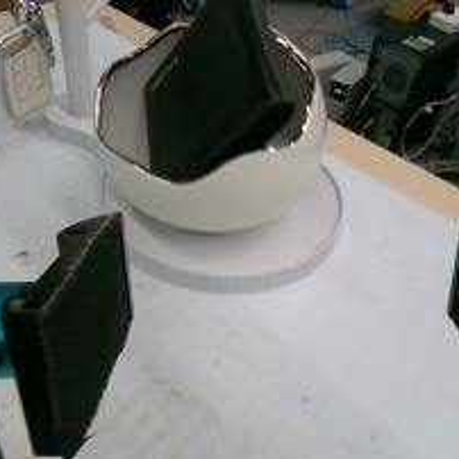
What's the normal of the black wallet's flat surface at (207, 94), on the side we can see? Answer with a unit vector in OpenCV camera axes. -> [-0.79, -0.20, -0.58]
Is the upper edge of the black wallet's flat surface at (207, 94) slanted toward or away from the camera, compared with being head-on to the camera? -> Away
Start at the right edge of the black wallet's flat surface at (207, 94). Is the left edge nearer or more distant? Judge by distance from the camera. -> More distant
